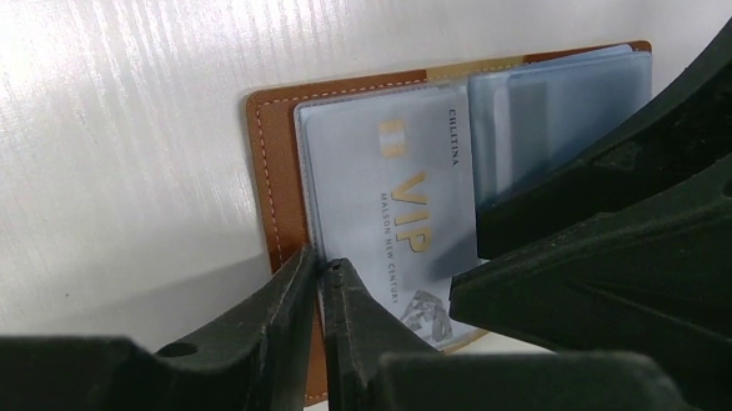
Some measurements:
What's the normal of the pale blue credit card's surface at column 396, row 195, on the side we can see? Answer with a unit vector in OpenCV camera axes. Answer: x=0.38, y=0.19, z=-0.90
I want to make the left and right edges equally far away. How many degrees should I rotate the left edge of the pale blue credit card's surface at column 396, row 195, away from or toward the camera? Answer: Turn it 27° away from the camera.
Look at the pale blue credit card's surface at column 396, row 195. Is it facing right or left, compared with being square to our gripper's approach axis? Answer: Right.
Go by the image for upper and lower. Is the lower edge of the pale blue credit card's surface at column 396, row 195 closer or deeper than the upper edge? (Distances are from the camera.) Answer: Deeper.
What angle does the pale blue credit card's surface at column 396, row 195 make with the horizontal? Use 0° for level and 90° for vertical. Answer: 5°.
